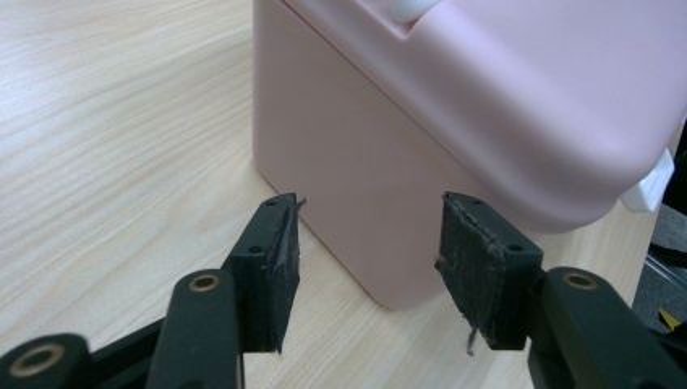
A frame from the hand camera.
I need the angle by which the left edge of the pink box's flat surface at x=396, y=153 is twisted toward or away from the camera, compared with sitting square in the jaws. away by 42 deg
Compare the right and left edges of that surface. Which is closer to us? right
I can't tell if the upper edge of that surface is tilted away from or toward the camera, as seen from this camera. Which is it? toward
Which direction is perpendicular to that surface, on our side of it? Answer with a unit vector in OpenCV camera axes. x=-0.67, y=0.51, z=-0.54
